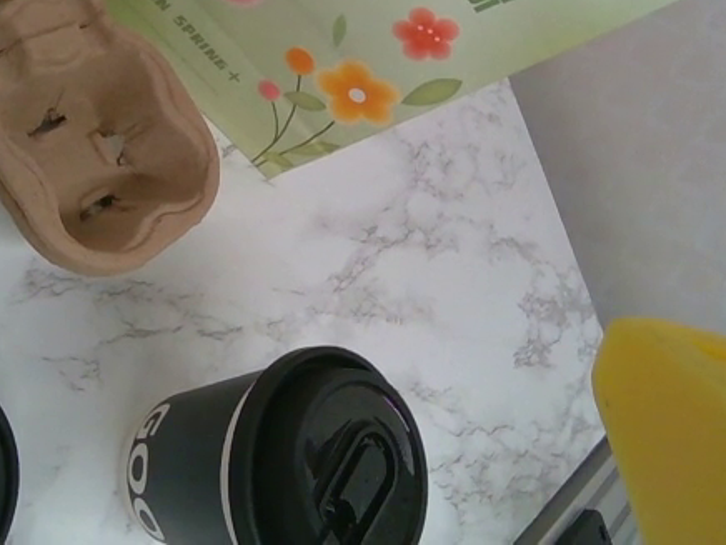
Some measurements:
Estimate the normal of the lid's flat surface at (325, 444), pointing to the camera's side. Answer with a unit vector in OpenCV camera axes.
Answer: x=0.74, y=-0.24, z=-0.63
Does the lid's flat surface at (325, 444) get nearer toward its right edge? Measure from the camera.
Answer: No.
